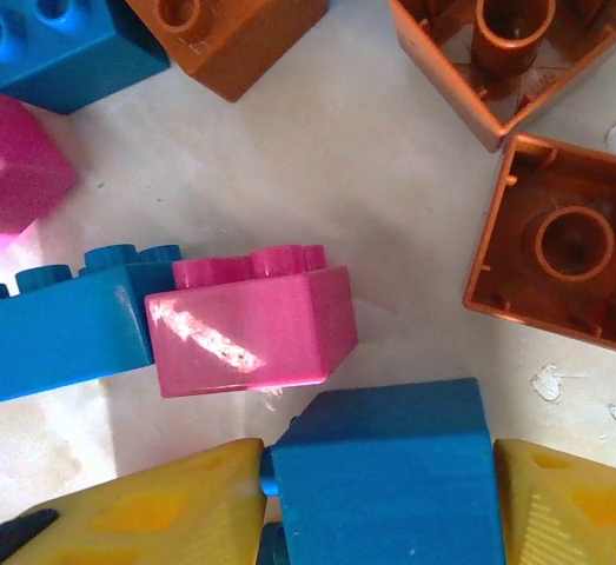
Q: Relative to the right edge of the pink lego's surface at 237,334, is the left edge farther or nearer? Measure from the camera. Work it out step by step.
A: Normal (right, down, forward): x=-0.30, y=0.08, z=-0.95
Result: Farther
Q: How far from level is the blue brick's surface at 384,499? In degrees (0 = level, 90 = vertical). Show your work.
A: Normal (right, down, forward): x=-0.28, y=0.04, z=-0.96
Up: x=-0.29, y=0.08, z=-0.95
Result: 2°
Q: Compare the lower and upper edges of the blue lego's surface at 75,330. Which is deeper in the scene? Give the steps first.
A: Normal (right, down, forward): x=-0.29, y=0.09, z=-0.95
Result: Lower
